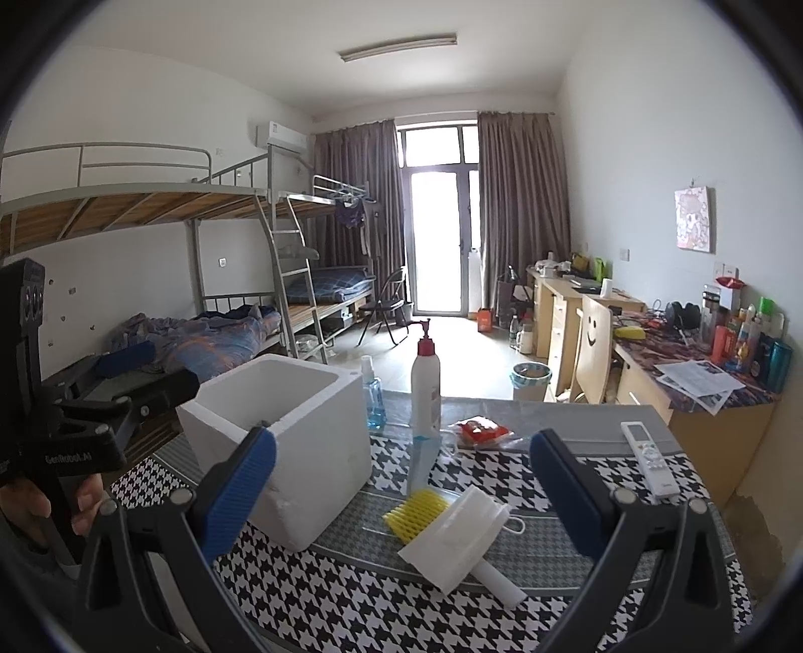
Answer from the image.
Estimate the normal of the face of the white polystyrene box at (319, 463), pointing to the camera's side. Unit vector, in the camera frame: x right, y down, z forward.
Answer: x=0.90, y=0.09, z=-0.43
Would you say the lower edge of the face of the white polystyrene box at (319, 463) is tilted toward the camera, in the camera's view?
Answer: no
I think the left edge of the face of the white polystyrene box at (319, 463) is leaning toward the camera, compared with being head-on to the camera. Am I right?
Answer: yes
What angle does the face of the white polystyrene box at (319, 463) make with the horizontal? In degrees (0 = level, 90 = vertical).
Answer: 90°
